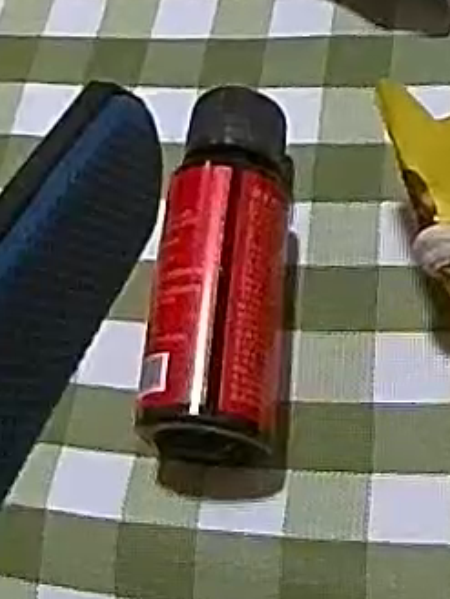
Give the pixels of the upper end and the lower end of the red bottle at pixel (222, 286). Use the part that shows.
(246, 89) and (206, 483)
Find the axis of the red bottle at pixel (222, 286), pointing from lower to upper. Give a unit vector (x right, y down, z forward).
(0.12, -0.90, 0.41)
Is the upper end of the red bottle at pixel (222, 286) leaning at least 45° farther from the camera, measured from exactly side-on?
Nope.
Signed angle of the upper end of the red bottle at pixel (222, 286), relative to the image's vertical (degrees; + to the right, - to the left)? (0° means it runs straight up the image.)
6
